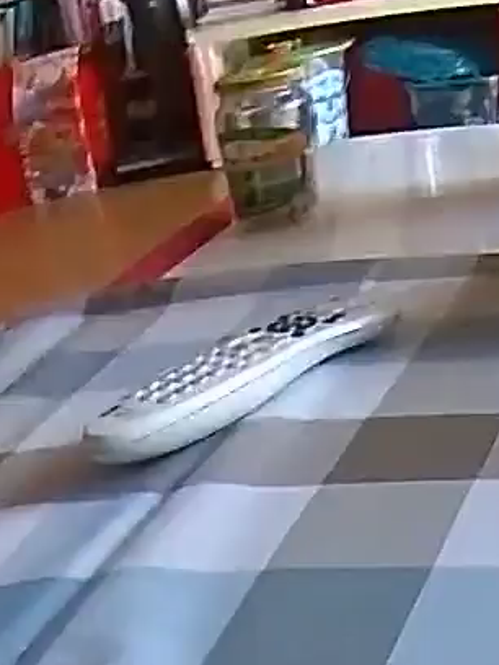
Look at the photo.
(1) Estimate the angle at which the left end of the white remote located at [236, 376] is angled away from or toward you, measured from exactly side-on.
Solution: 38 degrees toward me
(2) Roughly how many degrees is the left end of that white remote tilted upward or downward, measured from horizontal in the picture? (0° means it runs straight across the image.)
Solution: 29 degrees downward
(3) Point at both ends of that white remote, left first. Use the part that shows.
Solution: [94, 459] and [383, 301]
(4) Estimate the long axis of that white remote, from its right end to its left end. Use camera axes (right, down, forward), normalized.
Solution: [-0.70, 0.35, -0.62]
